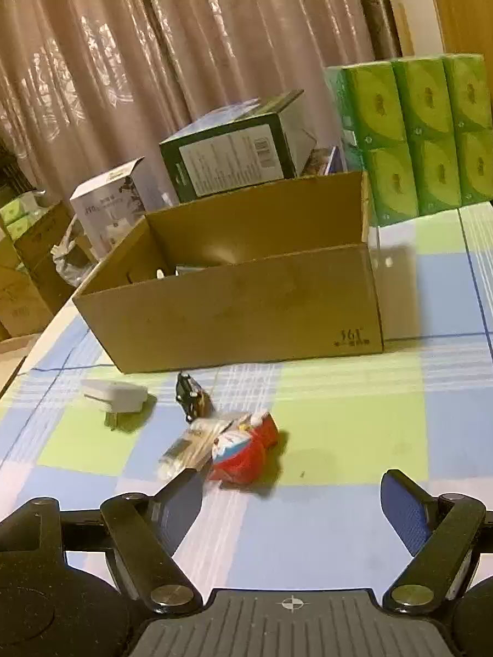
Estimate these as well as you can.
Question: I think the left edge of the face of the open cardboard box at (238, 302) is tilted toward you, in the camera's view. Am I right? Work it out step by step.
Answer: Normal (right, down, forward): [-0.21, 0.66, -0.72]
Result: no

